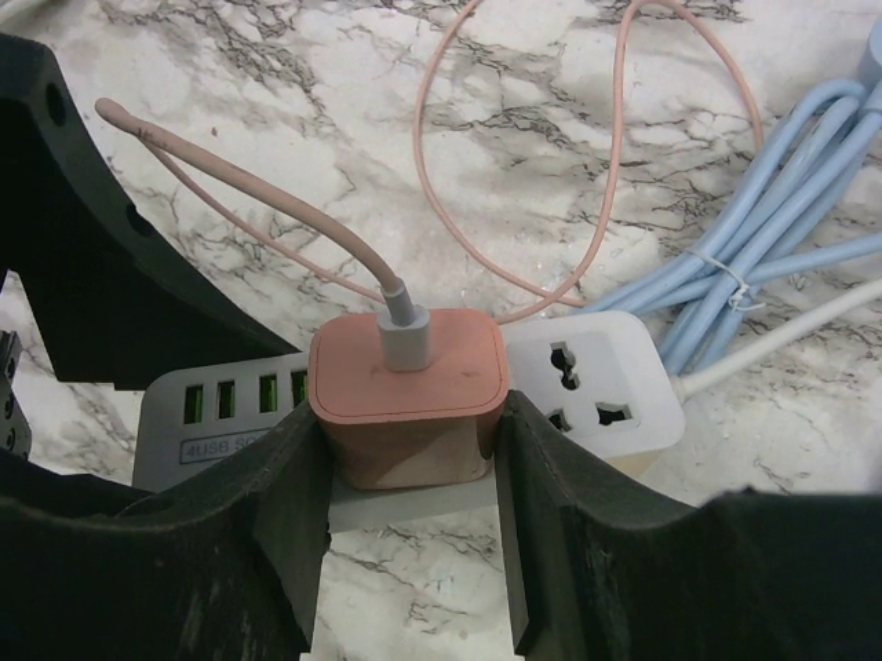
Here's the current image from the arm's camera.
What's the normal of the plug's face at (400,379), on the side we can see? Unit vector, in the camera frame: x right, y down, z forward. (-0.02, -0.55, -0.84)
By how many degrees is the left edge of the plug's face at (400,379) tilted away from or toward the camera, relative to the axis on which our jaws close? toward by 1 deg
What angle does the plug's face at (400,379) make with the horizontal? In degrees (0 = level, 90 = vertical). 32 deg
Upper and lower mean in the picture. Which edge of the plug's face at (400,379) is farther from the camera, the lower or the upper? upper
